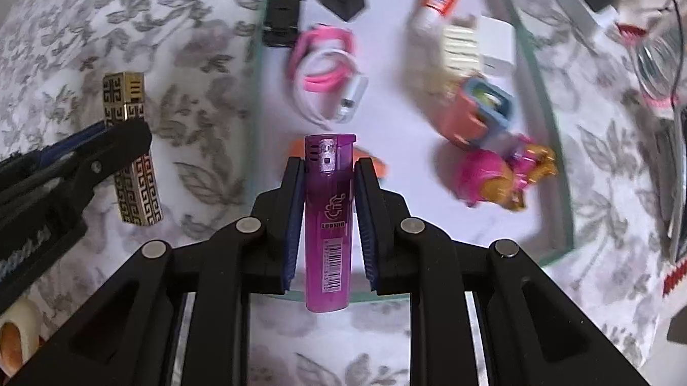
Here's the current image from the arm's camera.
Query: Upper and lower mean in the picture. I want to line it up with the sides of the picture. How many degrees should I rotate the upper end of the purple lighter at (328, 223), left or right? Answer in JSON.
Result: {"turn": "right", "degrees": 1}
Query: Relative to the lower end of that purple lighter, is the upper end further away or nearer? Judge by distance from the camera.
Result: nearer
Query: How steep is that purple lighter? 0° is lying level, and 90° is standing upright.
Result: 23 degrees
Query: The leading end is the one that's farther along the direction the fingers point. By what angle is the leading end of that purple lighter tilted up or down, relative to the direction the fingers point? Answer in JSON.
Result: {"direction": "up", "degrees": 72}
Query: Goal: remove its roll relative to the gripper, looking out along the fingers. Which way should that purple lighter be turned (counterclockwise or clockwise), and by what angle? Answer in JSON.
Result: {"turn": "clockwise", "degrees": 1}
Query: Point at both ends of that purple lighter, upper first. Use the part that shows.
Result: (327, 134) and (329, 312)
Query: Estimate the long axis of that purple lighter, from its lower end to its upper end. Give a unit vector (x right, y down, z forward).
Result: x=-0.01, y=-0.96, z=-0.28
